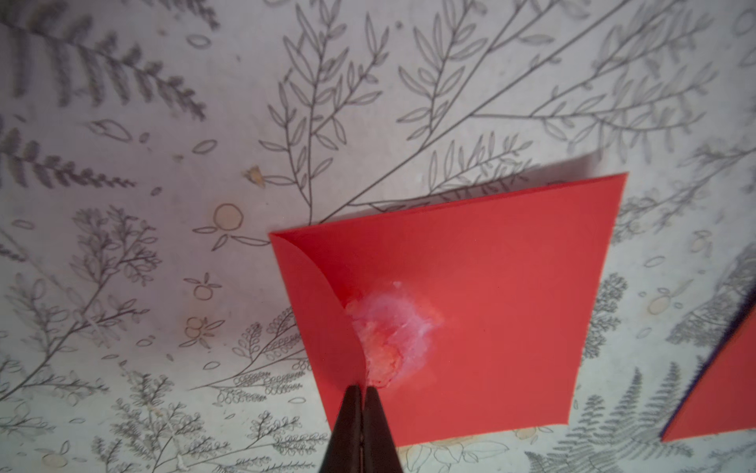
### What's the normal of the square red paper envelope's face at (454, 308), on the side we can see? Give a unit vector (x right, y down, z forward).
(0.12, 0.37, -0.92)

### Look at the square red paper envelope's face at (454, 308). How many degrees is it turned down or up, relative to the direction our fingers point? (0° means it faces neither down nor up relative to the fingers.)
3 degrees up

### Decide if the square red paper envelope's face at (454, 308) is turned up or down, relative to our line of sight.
Down

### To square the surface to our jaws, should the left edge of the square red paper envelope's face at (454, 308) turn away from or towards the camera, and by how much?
Turn it 5 degrees away from the camera

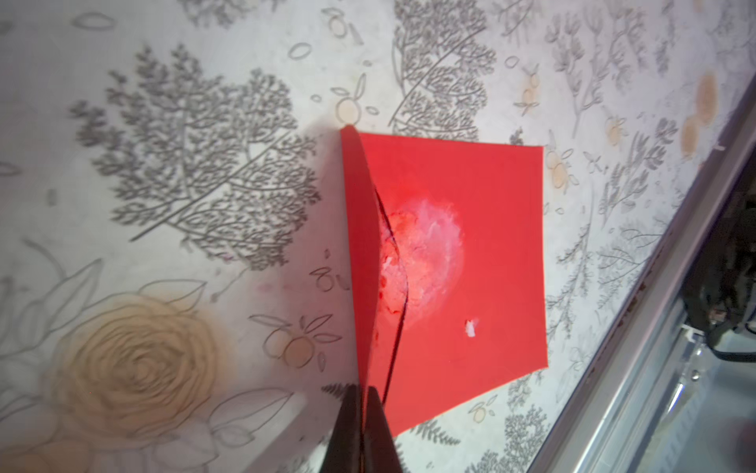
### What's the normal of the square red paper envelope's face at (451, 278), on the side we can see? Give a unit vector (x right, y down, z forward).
(0.46, 0.05, -0.89)

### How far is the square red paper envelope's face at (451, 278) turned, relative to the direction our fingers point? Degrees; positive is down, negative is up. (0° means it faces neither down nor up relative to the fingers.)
-22

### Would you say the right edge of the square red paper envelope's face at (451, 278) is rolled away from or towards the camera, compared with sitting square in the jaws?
Away

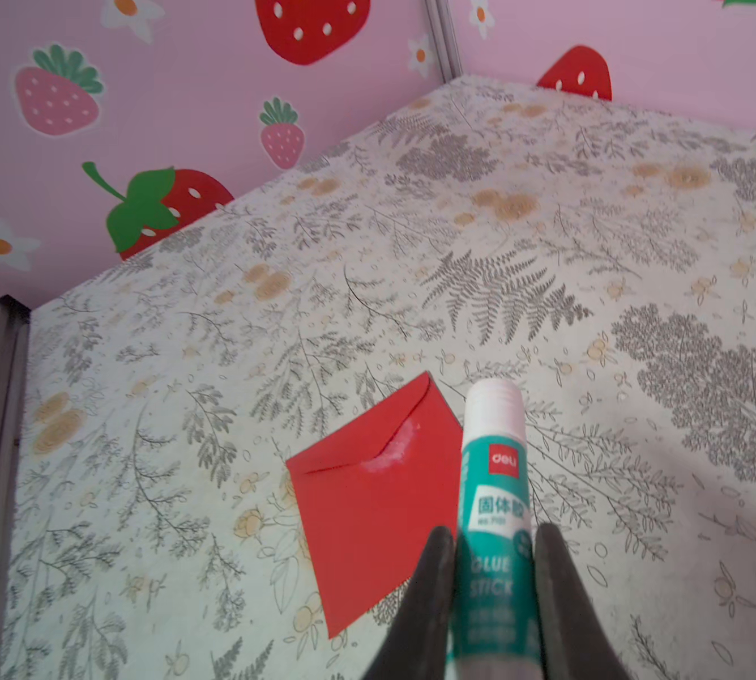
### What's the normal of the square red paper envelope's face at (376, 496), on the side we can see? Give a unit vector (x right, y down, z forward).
(-0.38, -0.62, -0.68)

